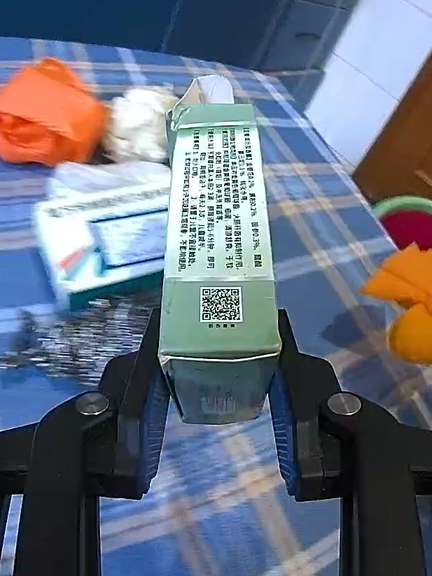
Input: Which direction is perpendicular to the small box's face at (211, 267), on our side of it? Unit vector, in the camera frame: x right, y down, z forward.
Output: x=-0.03, y=-0.52, z=-0.85
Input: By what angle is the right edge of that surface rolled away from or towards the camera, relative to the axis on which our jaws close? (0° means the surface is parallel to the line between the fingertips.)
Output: 2 deg towards the camera
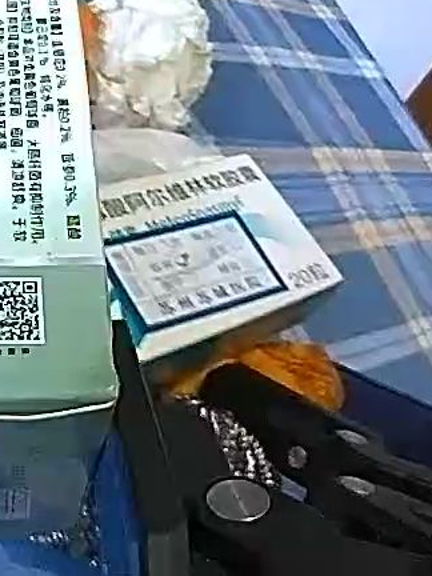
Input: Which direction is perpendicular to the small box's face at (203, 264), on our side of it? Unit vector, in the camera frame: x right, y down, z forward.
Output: x=0.44, y=-0.58, z=-0.69
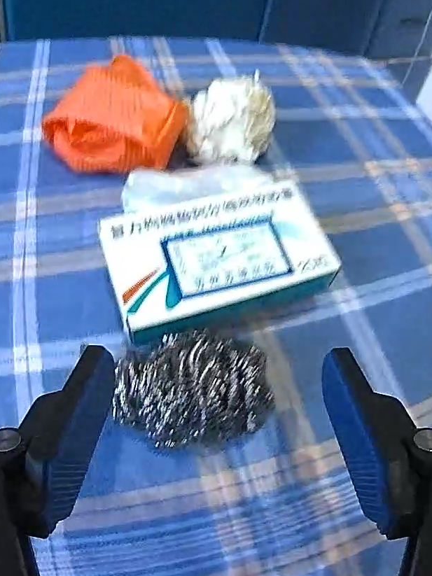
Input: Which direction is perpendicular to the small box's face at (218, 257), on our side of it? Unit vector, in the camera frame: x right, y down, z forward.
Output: x=0.13, y=-0.45, z=-0.88
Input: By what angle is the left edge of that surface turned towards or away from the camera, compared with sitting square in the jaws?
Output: 7 deg towards the camera
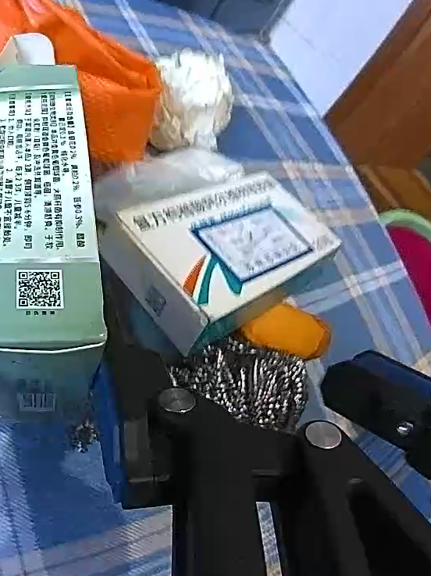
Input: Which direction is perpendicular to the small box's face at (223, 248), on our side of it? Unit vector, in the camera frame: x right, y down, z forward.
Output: x=0.42, y=-0.66, z=-0.63
